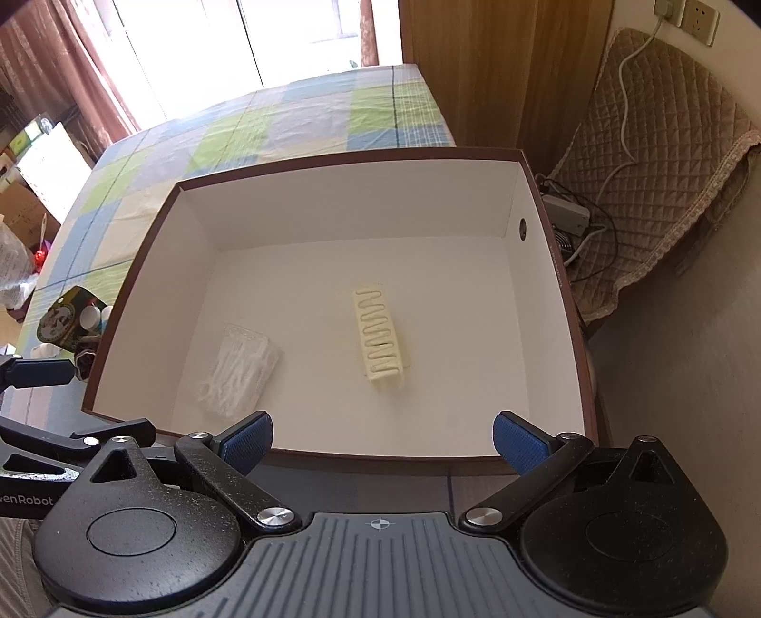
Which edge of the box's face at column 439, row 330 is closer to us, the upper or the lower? lower
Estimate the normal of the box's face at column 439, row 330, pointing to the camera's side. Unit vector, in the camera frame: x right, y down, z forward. [-0.11, -0.49, -0.86]
